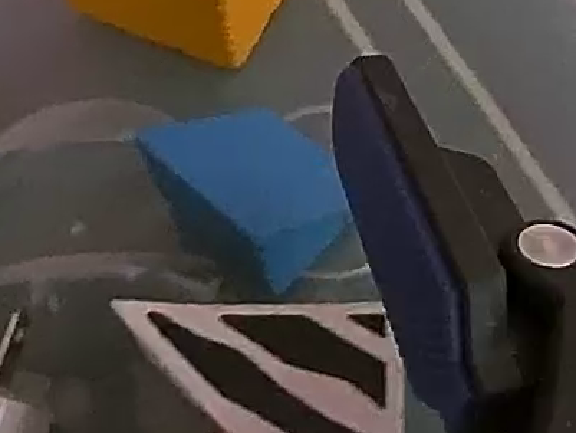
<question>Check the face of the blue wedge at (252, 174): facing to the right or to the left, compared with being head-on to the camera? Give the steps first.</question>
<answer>Normal (right, down, forward): x=0.39, y=-0.66, z=-0.64
Result: Right.</answer>
